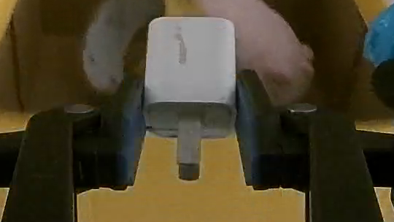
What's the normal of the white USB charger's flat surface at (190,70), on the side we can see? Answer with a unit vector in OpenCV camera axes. [-0.01, -0.52, -0.85]
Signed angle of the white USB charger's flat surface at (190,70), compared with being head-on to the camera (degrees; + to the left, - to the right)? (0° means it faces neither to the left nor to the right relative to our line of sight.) 1
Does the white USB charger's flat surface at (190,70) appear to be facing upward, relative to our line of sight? Yes
